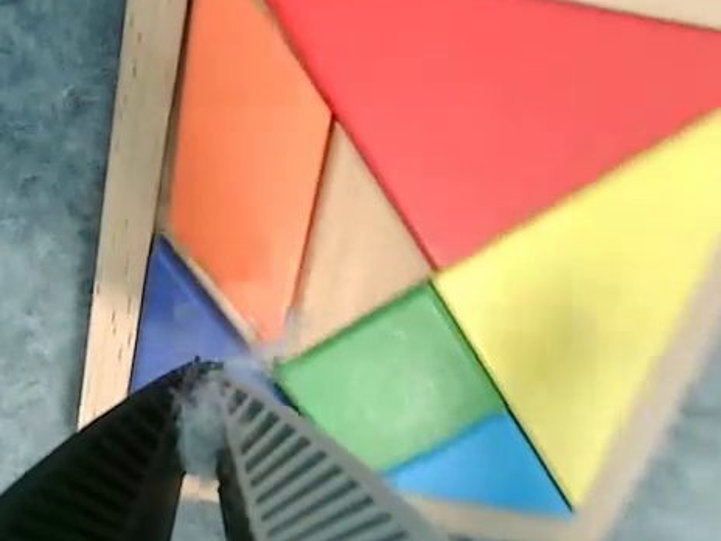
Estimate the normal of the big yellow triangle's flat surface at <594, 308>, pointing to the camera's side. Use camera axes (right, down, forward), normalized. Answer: (0.22, 0.37, -0.90)
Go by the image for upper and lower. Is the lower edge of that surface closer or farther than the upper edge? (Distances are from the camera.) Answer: Farther.
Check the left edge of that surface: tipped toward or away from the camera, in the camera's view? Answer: Toward the camera.
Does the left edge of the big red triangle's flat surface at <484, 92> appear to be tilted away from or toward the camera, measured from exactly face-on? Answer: Toward the camera.
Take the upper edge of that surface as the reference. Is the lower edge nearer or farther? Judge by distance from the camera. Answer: Farther.
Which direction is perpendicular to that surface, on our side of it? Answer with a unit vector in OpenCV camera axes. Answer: (0.20, 0.36, -0.91)
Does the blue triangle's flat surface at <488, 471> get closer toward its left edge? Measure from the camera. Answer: Yep.
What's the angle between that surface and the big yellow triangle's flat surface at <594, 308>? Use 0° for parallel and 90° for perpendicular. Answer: 2°.
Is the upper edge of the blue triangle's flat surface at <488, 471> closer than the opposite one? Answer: Yep.
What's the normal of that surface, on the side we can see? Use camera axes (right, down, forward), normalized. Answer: (0.20, 0.39, -0.90)
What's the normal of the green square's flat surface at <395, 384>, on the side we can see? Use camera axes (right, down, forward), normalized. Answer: (0.21, 0.38, -0.90)
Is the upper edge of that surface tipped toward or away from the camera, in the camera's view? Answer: Toward the camera.
